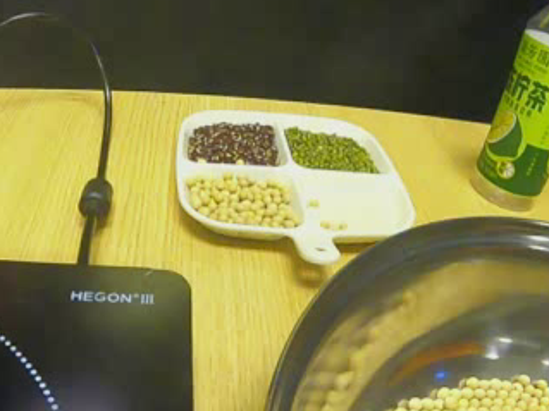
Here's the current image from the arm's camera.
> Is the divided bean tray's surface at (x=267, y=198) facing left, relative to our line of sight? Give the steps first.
Normal (right, down, forward): [0.14, -0.78, -0.61]
Result: nope
